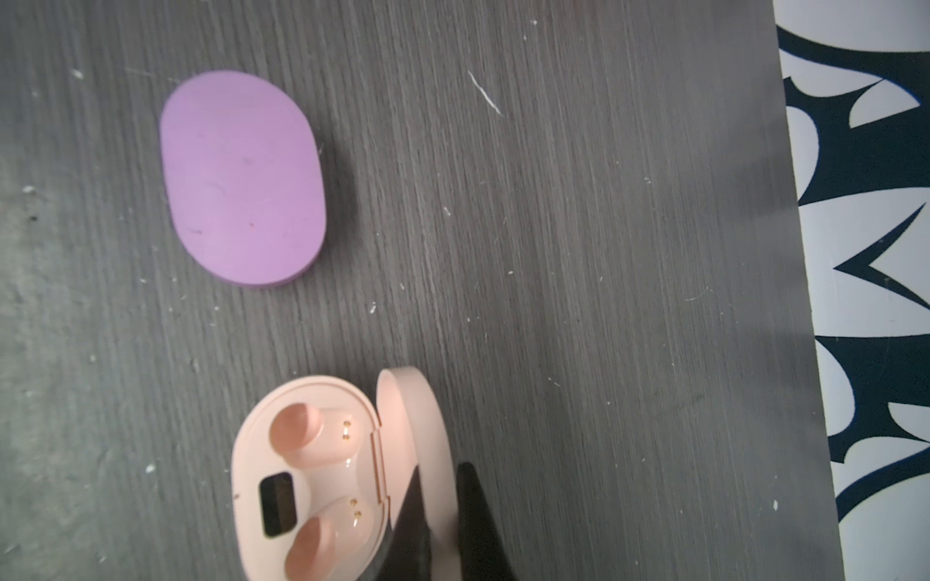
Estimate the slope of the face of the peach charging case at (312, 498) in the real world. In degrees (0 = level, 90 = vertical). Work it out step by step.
Normal (right, down, forward): x=0.47, y=-0.09, z=-0.88
Up: x=0.47, y=-0.06, z=-0.88
Result: 1 deg
